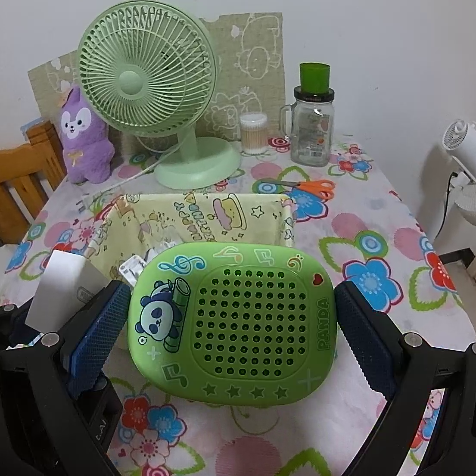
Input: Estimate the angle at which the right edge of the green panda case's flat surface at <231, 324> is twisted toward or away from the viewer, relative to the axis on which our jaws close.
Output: toward by 1°
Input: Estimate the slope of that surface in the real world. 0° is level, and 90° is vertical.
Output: 19°
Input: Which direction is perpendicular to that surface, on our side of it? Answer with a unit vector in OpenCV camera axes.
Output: (0.01, -0.43, -0.91)
